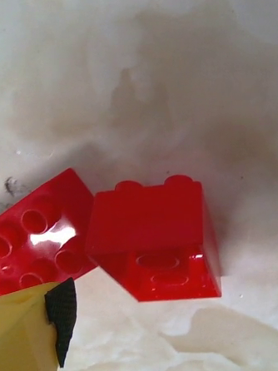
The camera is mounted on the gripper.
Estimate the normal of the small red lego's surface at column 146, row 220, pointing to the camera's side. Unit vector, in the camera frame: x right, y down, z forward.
x=-0.32, y=-0.45, z=-0.83
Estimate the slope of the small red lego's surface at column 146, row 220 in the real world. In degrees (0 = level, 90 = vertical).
46 deg
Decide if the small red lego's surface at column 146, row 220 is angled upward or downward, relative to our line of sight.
Up
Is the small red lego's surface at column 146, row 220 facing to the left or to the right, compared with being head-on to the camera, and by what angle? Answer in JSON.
{"direction": "left", "degrees": 19}
